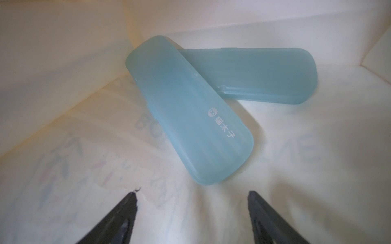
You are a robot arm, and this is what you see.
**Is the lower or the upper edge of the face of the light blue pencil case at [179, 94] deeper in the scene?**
upper

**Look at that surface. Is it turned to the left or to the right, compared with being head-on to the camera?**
left

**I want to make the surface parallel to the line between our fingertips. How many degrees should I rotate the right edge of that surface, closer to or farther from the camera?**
turn it 12° farther from the camera

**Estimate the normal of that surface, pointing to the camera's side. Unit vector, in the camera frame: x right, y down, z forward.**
[-0.19, -0.32, -0.93]

